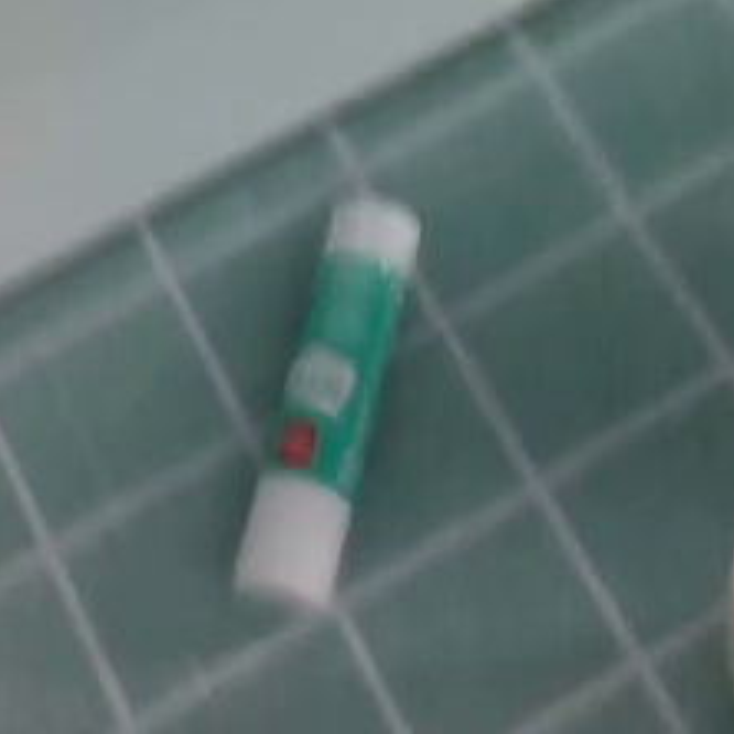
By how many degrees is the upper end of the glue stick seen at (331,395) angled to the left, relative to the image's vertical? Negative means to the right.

-14

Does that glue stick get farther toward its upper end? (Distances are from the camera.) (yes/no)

Yes.

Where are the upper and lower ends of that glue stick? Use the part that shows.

(381,200) and (279,600)

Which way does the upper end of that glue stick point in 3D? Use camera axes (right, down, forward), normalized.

x=0.24, y=-0.93, z=0.30

